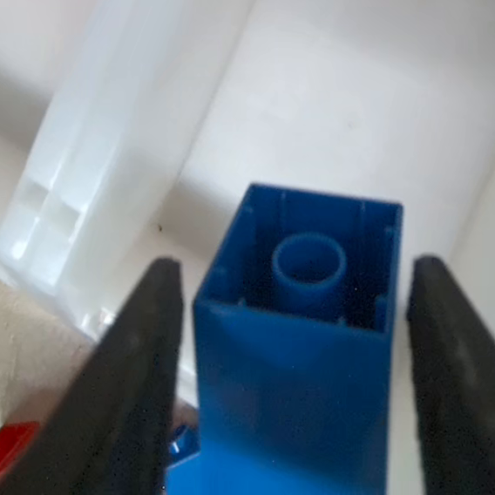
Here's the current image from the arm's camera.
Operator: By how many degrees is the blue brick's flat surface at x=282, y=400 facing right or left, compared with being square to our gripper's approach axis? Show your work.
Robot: Normal (right, down, forward): x=-0.28, y=0.60, z=-0.75
Fingers: x=0.05, y=-0.78, z=0.63
Result: 13° left
